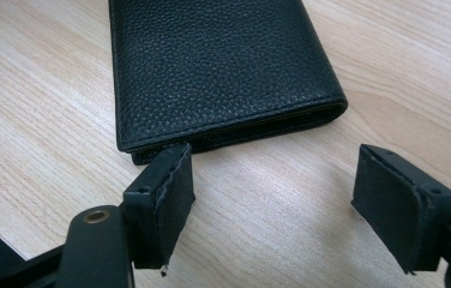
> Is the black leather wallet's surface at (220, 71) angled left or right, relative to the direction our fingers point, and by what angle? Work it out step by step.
Normal (right, down, forward): [-0.11, -0.38, -0.92]
Fingers: [0.09, -0.31, 0.95]
Result: 2 deg left
